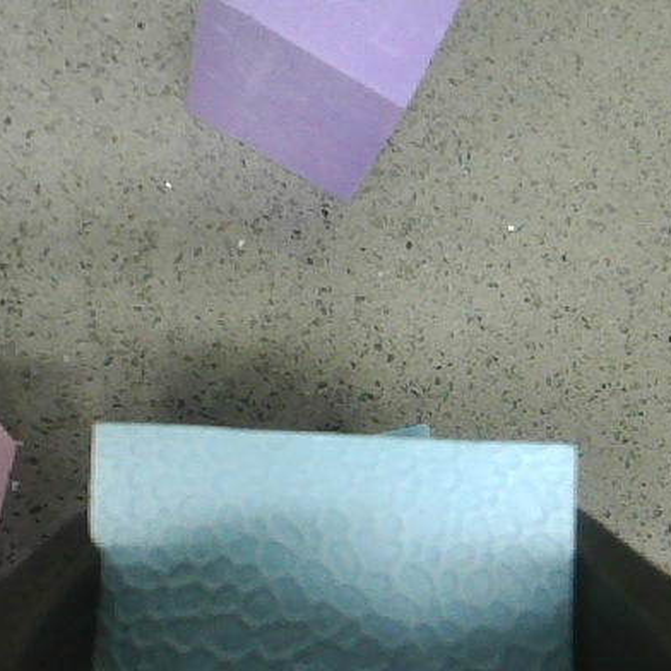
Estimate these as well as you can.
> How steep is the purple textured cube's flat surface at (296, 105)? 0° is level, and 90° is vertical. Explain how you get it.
Normal (right, down, forward): x=-0.44, y=0.83, z=-0.34
Up: x=0.24, y=-0.27, z=-0.93
Result: 90°
